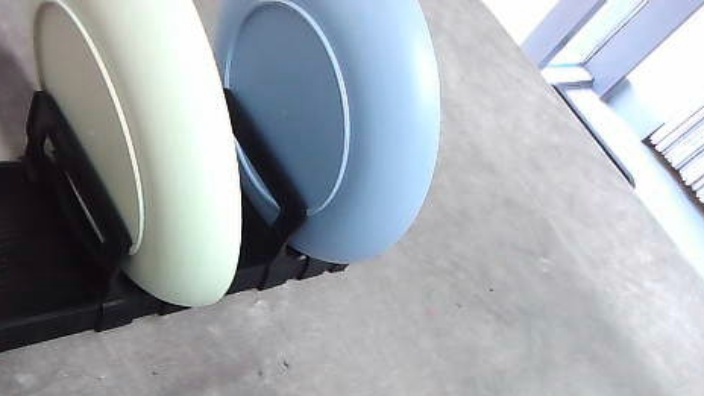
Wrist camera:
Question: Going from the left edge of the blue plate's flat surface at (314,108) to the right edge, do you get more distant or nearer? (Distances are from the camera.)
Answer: Nearer

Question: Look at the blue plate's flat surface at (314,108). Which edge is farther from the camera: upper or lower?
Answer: Lower

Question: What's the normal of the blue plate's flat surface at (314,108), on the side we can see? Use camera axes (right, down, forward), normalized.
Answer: (-0.78, 0.27, -0.57)

